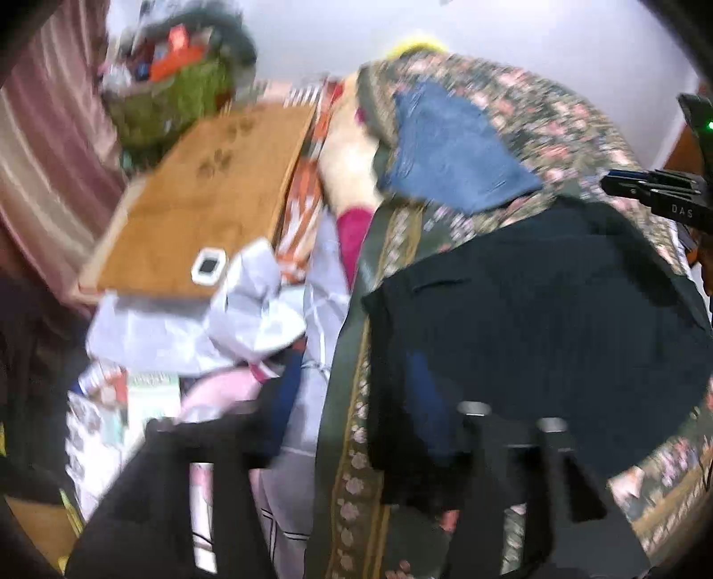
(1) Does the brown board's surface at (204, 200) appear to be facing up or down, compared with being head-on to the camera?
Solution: up
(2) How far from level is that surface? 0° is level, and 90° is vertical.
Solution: 0 degrees
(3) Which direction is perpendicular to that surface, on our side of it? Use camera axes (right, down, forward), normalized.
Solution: x=-0.01, y=-0.47, z=-0.88
